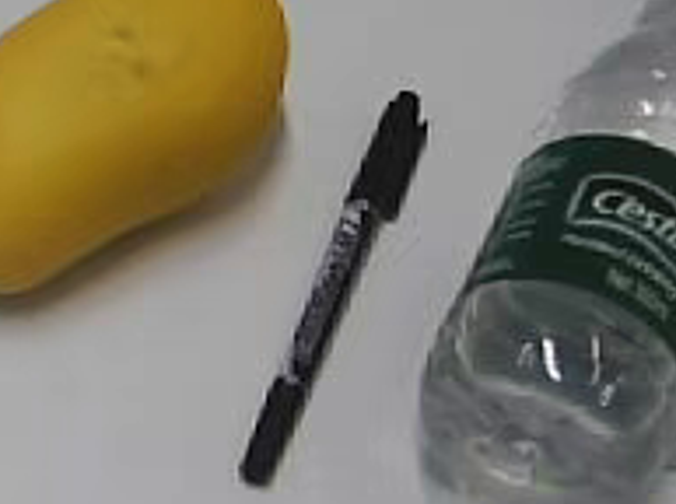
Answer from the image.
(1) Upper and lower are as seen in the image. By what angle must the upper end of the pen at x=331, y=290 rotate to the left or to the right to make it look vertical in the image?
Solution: Turn it 23° to the left
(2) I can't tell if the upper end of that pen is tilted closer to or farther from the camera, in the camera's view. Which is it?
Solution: Farther from the camera
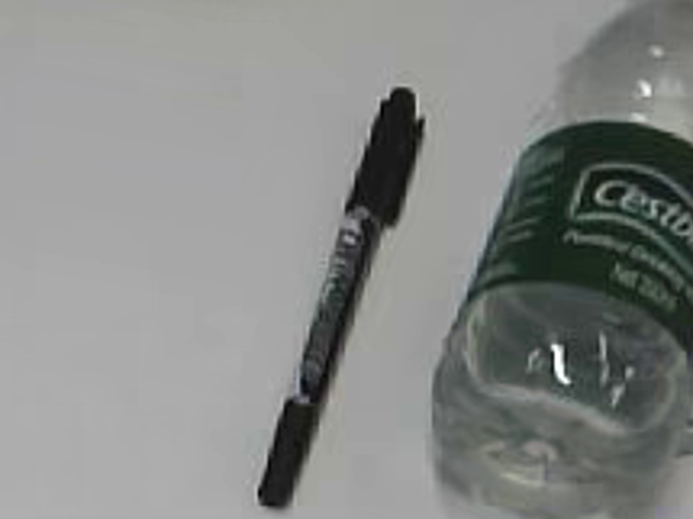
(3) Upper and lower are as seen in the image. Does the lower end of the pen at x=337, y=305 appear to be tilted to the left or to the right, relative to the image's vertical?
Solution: To the left
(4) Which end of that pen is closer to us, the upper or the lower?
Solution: The lower end
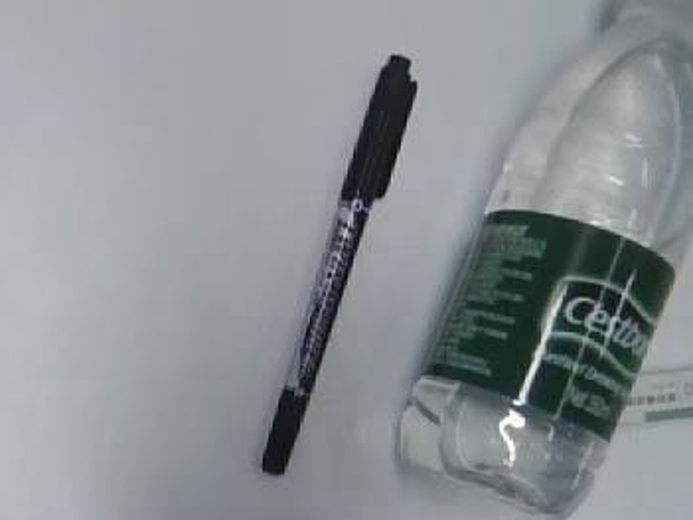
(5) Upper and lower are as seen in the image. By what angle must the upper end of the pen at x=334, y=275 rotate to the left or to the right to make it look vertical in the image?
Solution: Turn it 18° to the left
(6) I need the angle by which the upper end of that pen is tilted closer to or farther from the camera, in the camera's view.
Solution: 7° farther from the camera
